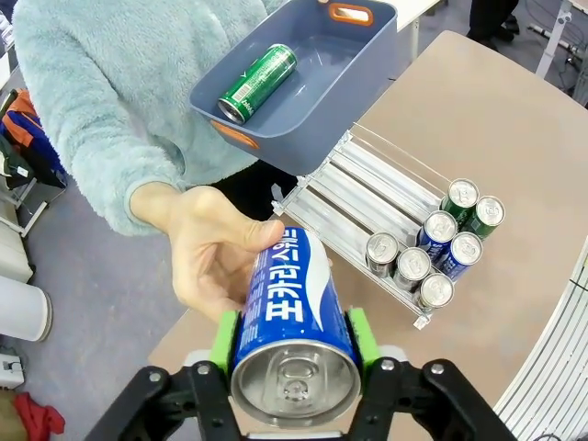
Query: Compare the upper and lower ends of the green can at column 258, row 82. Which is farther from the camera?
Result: The upper end.
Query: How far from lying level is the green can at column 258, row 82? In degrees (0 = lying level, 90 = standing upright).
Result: 1 degree.
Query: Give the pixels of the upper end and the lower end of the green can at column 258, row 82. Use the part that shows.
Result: column 290, row 49 and column 227, row 117
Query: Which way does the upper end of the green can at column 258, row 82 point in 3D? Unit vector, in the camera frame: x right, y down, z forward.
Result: x=0.58, y=-0.80, z=0.15
